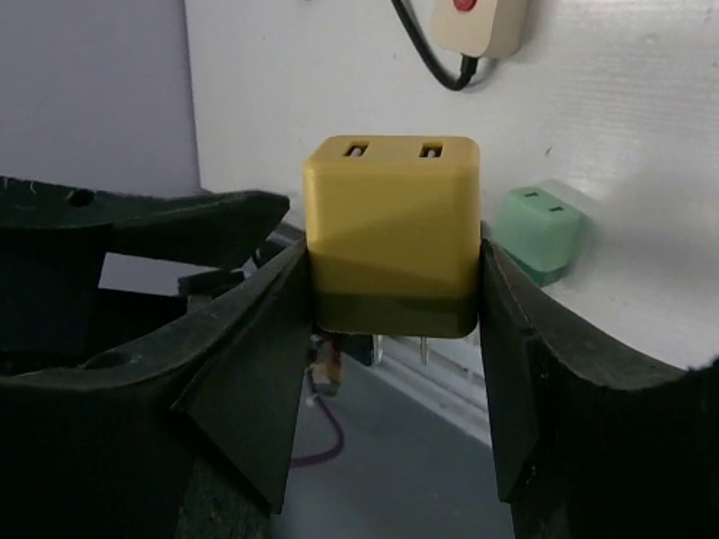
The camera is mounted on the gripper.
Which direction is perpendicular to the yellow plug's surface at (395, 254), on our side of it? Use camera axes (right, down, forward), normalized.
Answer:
x=-0.20, y=0.46, z=-0.86
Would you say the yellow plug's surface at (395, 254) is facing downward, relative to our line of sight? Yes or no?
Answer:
yes
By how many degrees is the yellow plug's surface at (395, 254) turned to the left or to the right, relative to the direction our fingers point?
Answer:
left by 7°
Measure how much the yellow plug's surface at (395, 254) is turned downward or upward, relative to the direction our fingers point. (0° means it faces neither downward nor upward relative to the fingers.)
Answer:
up by 31°
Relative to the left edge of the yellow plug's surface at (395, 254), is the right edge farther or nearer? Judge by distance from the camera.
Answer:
nearer
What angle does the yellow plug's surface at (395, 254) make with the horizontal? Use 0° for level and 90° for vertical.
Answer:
43°
